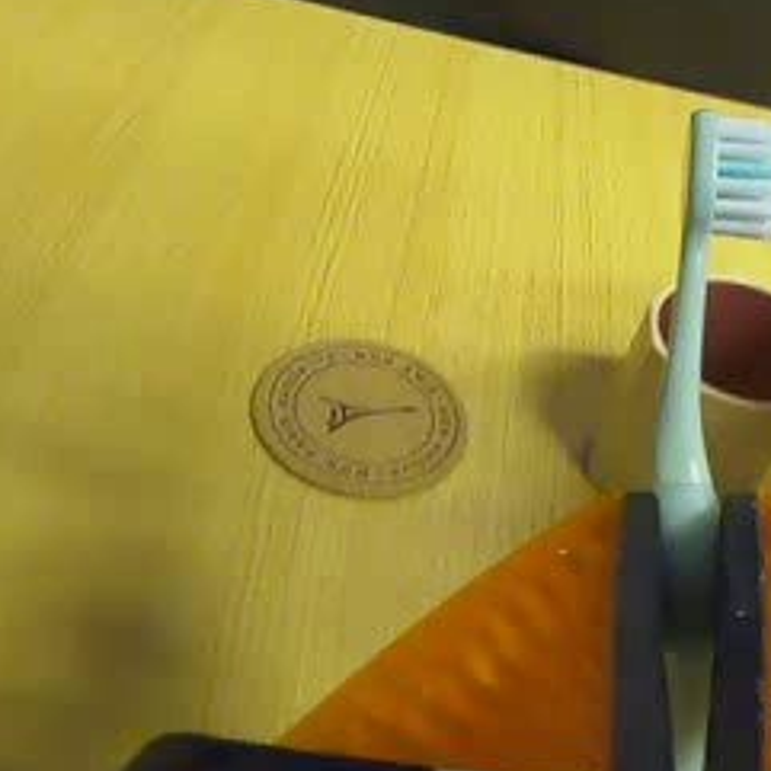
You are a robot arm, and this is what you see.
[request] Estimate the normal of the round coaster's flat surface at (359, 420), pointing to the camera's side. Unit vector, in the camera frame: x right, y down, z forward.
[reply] [0.09, -0.61, -0.79]
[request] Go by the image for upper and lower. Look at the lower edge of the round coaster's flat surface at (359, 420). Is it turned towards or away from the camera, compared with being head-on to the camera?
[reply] Towards.
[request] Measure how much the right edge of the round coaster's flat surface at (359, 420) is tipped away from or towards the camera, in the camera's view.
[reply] Away by 5 degrees.
